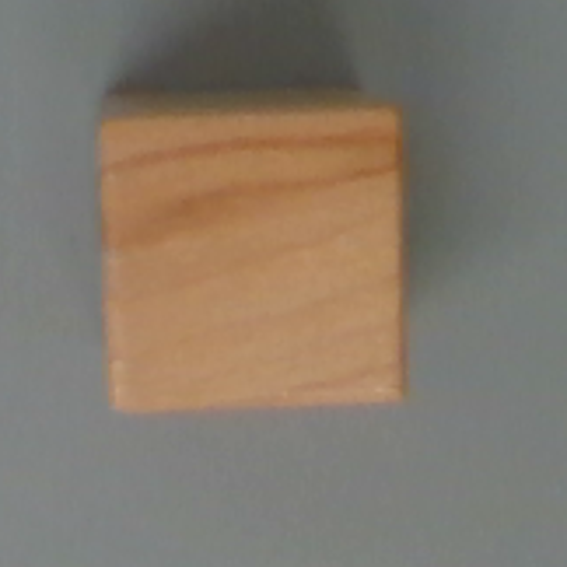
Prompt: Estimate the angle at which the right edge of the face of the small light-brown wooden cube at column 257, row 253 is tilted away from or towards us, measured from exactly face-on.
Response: 4° away

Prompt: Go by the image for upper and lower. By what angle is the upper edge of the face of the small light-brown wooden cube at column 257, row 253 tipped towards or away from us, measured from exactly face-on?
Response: 9° towards

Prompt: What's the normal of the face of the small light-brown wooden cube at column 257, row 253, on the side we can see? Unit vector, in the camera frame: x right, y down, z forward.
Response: x=0.08, y=0.16, z=-0.98

